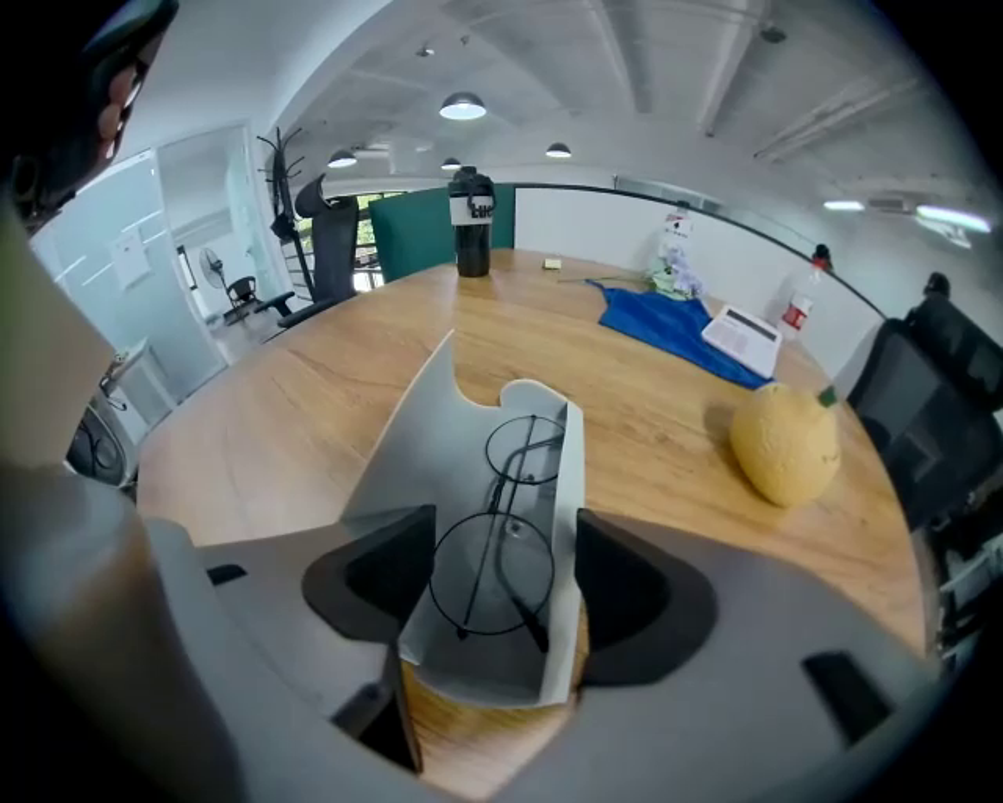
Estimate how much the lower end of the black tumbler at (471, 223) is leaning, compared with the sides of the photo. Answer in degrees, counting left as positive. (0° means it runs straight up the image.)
-4
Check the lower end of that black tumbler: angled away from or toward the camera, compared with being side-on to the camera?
Away
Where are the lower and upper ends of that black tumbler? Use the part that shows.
(475, 276) and (468, 166)
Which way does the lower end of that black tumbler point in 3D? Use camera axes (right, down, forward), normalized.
x=0.01, y=0.62, z=0.79
